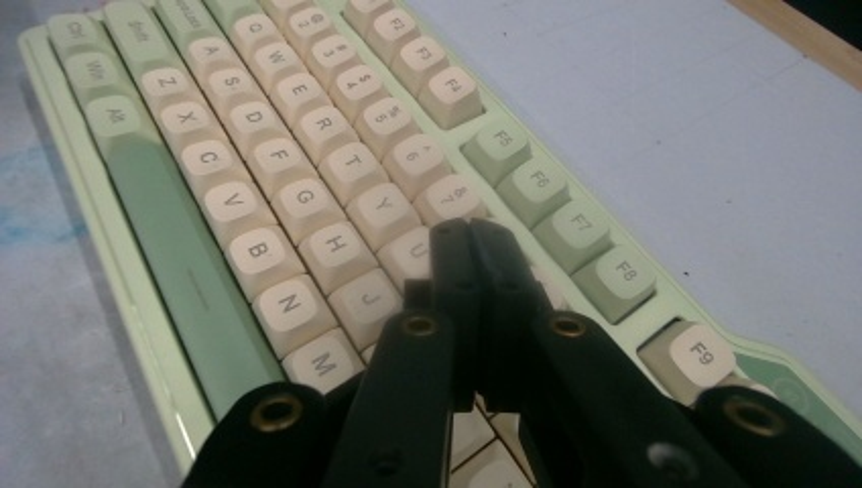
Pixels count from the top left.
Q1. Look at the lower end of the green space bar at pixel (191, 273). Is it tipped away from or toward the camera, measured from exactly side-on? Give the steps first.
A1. Ends: lower (252, 400); upper (125, 135)
Axis, upper to lower (right, down, forward): (0.57, 0.74, -0.36)
Result: Toward.

